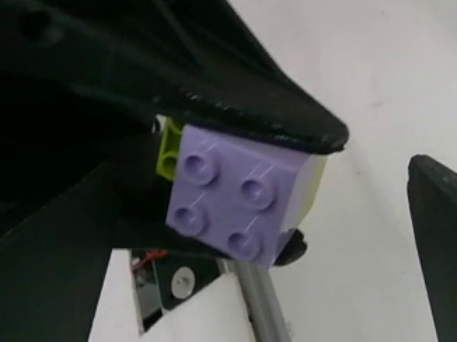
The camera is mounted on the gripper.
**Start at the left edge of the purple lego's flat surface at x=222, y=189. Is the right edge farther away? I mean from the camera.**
No.

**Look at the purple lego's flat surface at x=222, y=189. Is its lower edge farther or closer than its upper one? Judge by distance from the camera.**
Farther.

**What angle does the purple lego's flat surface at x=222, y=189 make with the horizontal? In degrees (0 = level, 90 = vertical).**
45°.

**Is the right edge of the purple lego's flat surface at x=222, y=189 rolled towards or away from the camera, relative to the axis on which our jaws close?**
Towards.

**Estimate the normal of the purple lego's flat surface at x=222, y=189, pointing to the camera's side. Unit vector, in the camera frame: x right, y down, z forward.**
[-0.37, 0.40, -0.84]

